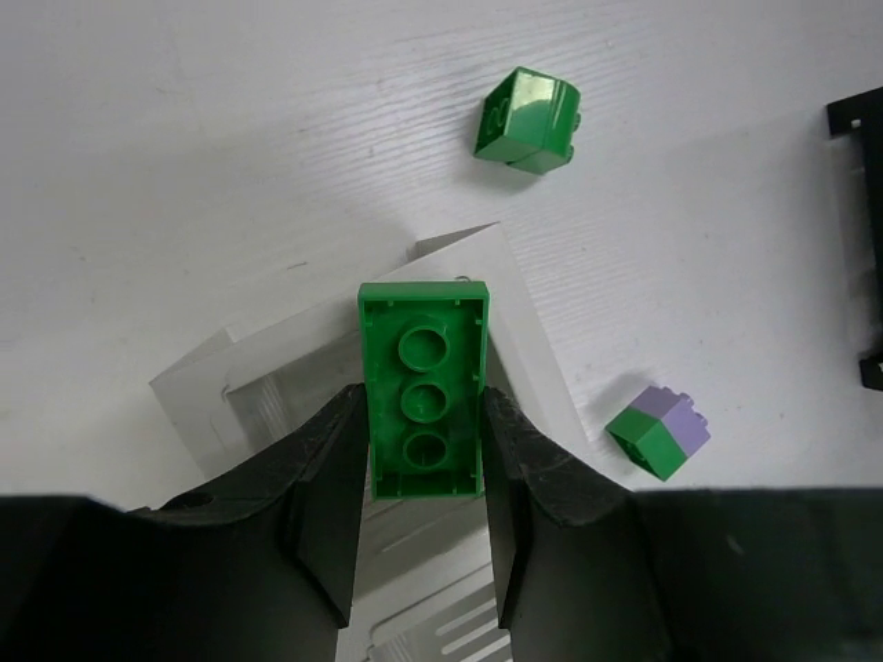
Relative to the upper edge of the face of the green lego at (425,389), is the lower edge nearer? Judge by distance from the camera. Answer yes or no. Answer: No.
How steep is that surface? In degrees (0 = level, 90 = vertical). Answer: 20°.
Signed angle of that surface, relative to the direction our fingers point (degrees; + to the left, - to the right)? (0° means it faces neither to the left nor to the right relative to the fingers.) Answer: -4
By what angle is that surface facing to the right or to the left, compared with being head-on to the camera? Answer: 2° right.
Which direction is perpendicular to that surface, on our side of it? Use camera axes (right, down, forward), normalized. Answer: x=0.06, y=0.42, z=-0.91
